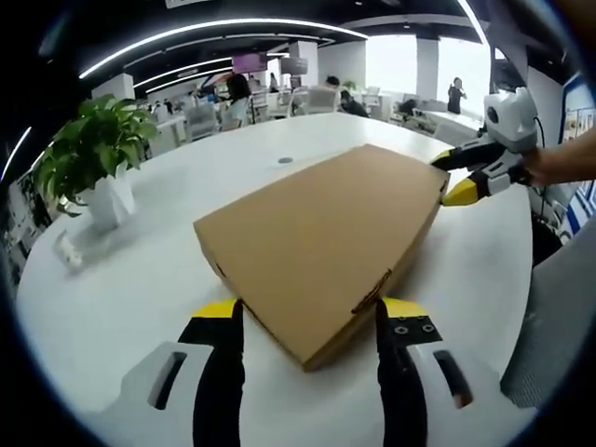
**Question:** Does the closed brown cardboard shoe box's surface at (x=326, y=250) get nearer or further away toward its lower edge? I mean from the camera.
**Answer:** Nearer.

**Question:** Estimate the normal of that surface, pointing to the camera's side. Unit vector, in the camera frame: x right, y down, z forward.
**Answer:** [-0.05, -0.74, -0.67]

